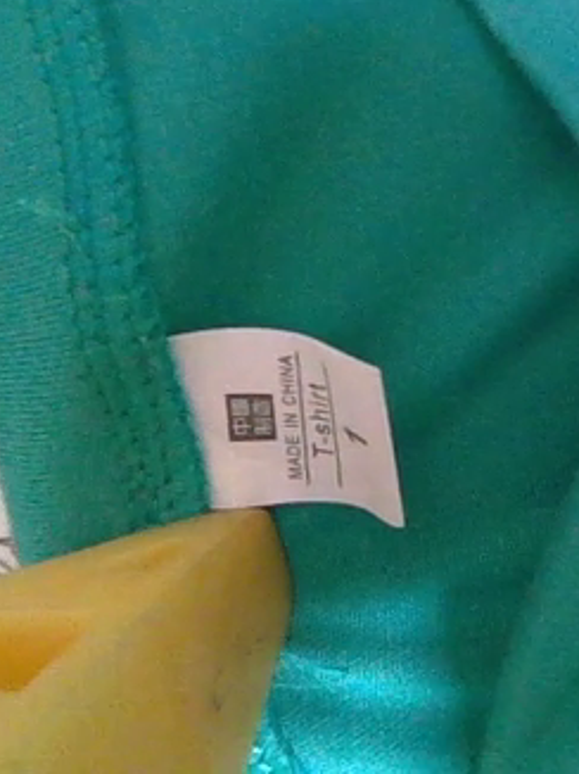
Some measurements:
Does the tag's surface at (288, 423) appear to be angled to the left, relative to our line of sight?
Yes.
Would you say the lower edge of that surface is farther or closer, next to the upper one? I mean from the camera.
Farther.
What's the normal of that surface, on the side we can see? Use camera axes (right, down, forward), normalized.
[-0.19, 0.31, -0.93]
